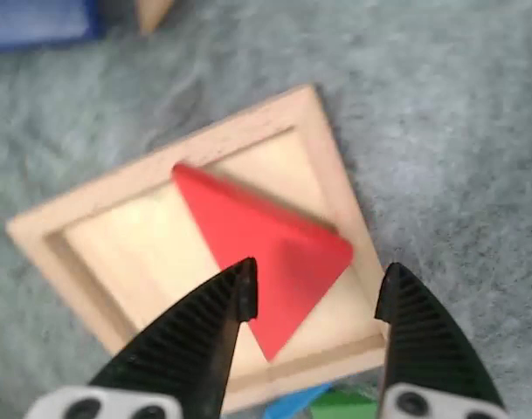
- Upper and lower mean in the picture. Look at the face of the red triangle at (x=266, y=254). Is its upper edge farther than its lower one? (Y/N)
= N
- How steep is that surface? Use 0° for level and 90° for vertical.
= 4 deg
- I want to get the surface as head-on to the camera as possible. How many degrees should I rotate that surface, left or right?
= Turn it right by 5 deg
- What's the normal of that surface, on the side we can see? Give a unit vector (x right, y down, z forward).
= (-0.08, 0.48, -0.87)
